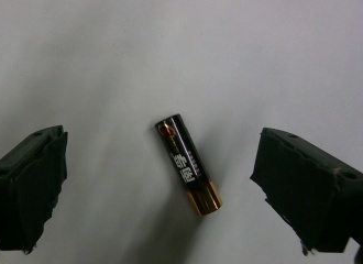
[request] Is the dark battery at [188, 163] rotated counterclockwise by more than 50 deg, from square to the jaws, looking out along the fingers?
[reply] No.
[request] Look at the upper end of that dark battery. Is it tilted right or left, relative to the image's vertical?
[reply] Left.
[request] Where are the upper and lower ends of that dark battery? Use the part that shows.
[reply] [167, 118] and [211, 212]
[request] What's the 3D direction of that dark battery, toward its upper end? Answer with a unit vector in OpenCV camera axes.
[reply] x=-0.42, y=-0.91, z=-0.02
